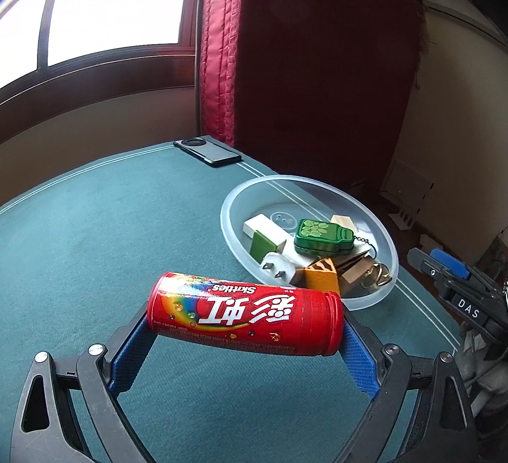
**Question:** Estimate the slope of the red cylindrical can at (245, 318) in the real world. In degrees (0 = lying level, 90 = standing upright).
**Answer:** 5°

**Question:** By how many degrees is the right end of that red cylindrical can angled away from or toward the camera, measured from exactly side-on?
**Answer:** 2° toward the camera

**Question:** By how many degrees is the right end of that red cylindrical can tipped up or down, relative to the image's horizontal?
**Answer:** 8° down

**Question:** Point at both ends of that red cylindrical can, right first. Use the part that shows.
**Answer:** (342, 327) and (149, 298)

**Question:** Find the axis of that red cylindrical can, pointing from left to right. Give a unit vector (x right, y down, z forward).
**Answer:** [0.99, 0.13, -0.04]

